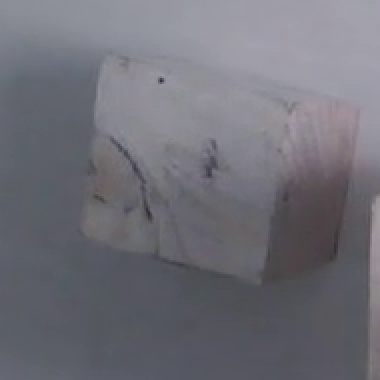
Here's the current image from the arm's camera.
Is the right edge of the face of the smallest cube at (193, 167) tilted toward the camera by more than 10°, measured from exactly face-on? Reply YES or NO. YES
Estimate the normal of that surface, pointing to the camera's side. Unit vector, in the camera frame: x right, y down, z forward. [-0.49, 0.05, -0.87]
